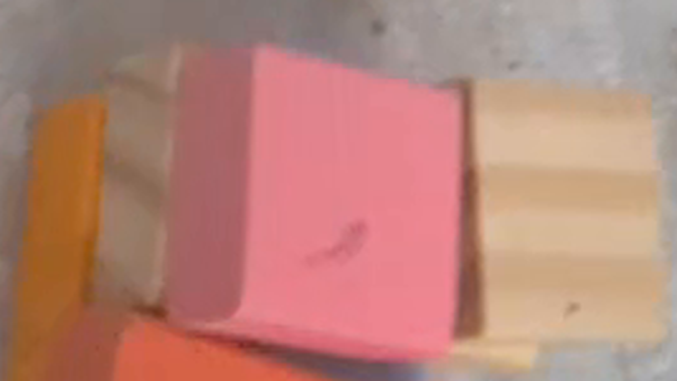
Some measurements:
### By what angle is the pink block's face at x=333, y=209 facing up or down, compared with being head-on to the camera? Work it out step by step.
Normal (right, down, forward): [0.64, -0.10, -0.76]
Result: 7 degrees up

